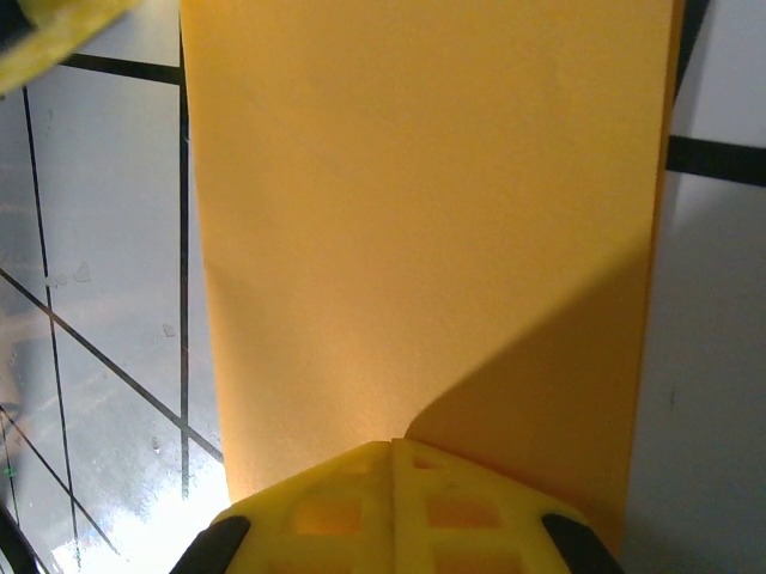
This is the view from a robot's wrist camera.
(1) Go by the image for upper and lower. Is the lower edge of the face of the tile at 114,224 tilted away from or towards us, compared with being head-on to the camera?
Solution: away from us
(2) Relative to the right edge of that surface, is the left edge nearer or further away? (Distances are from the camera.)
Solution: further away
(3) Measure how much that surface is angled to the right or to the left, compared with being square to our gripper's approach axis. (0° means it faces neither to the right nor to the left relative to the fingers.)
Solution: 37° to the left
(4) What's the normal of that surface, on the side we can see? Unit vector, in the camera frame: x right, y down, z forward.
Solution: (-0.60, 0.20, -0.78)
